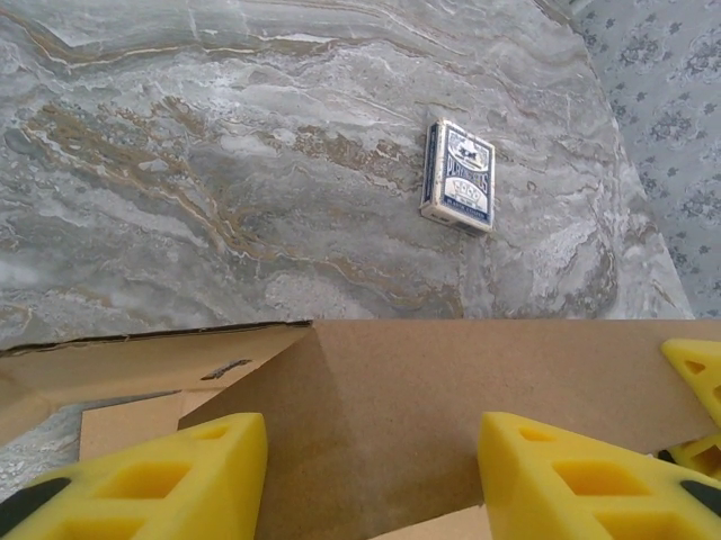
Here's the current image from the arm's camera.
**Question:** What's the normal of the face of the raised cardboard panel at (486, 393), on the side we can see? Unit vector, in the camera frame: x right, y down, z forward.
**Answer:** [0.39, -0.68, -0.61]

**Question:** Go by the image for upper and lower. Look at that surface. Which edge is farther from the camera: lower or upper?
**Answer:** Upper

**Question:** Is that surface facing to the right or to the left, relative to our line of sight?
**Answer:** Right

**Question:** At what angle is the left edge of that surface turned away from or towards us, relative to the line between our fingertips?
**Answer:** 24° towards

